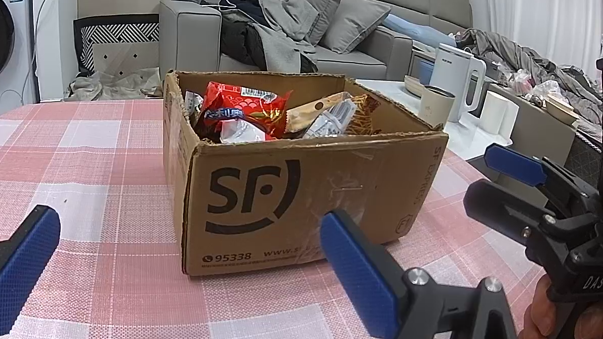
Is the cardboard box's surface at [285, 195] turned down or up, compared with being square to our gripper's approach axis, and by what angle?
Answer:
down by 7 deg
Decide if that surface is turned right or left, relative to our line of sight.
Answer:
right
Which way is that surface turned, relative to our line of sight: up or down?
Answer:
down
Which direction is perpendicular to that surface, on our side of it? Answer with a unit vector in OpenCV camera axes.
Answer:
(0.39, 0.51, -0.77)
